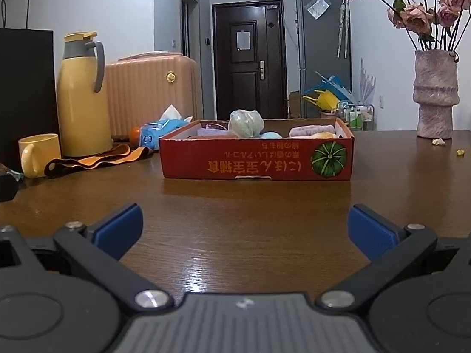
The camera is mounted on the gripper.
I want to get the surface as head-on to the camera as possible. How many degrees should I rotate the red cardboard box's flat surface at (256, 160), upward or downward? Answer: Turn it upward by 19 degrees
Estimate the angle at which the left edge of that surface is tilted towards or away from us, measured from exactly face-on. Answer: Away from us by 8 degrees
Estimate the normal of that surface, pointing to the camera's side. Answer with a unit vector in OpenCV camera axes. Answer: x=-0.20, y=0.36, z=-0.91
